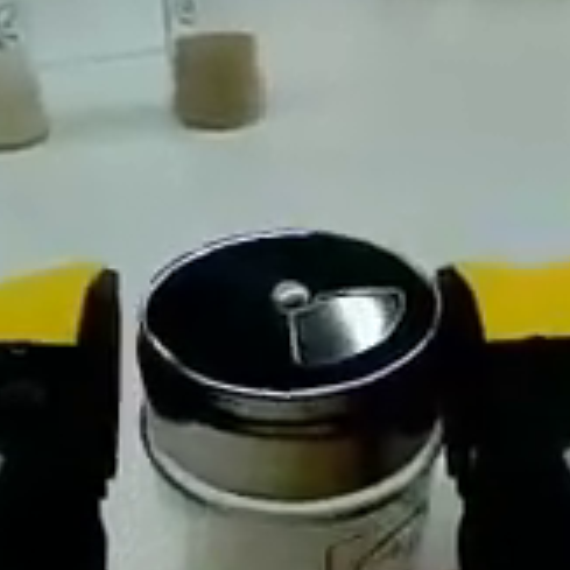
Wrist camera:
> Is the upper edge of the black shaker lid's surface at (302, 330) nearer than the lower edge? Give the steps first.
Normal (right, down, forward): (-0.04, -0.79, -0.61)
Result: No
